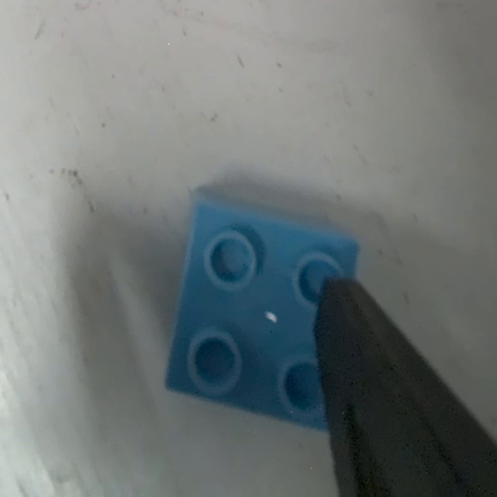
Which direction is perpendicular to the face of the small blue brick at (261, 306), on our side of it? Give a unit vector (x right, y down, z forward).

[0.09, 0.13, -0.99]

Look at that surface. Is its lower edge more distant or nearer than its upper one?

more distant

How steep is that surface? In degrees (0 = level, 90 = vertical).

4 deg

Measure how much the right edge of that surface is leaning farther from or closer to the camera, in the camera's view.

farther from the camera by 6 deg

